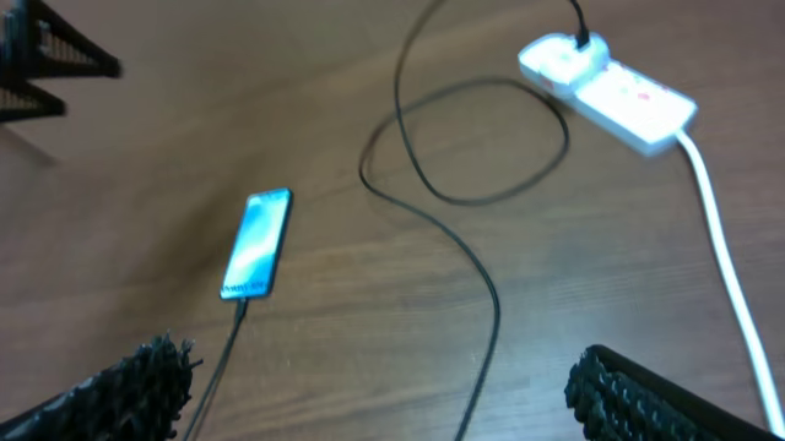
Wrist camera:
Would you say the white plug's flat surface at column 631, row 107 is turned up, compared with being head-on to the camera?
yes
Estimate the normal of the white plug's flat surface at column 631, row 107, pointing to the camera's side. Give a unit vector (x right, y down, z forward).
[-0.38, -0.49, -0.78]
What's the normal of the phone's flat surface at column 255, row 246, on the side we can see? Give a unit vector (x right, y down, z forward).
[-0.37, -0.51, -0.78]
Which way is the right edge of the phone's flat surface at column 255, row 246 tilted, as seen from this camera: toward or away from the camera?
toward
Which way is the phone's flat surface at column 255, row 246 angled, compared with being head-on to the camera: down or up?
up
